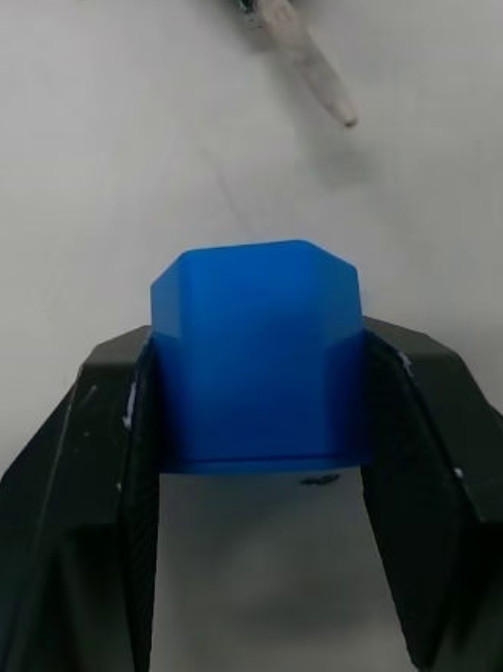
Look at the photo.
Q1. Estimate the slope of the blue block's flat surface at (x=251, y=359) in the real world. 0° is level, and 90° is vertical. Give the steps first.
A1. Normal (right, down, forward): x=-0.01, y=-0.10, z=-0.99
Up: x=-0.01, y=-0.23, z=-0.97
Result: 8°.

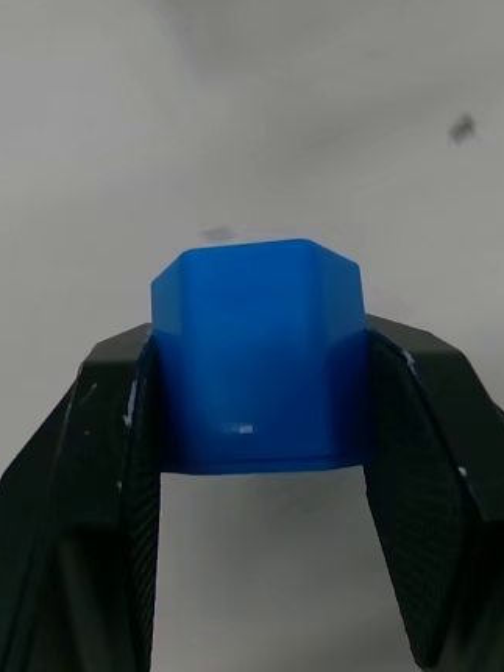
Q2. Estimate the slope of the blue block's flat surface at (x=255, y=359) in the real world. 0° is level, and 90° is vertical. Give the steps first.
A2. Normal (right, down, forward): x=-0.10, y=-0.21, z=-0.97
Up: x=0.02, y=-0.27, z=-0.96
Result: 8°.

